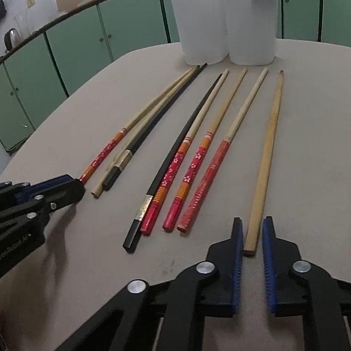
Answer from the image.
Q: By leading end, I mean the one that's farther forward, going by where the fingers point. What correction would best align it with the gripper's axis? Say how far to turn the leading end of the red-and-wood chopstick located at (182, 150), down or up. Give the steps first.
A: Ends: upper (229, 69); lower (143, 235)
Axis, lower to upper (right, down, forward): [0.36, -0.74, 0.57]
Fingers: [0.32, -0.29, 0.90]
Result: Turn it down by 32 degrees
